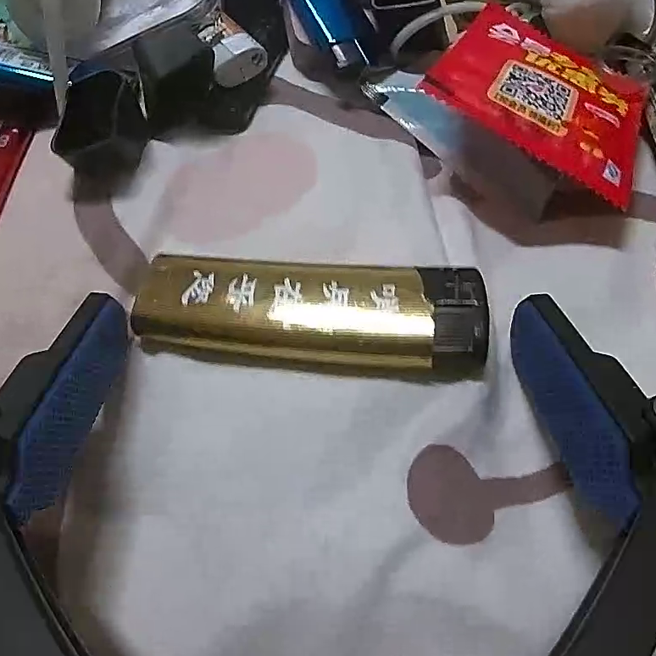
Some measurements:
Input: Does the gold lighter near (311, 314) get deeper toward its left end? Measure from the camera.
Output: Yes.
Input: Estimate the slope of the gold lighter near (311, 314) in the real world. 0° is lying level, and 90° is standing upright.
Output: 2°.
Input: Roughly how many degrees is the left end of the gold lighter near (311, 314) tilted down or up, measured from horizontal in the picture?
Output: 6° up.
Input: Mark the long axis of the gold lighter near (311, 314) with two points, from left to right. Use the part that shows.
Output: (134, 290) and (489, 326)
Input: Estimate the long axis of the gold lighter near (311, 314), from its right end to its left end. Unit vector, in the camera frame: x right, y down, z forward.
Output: [-0.98, -0.10, 0.15]
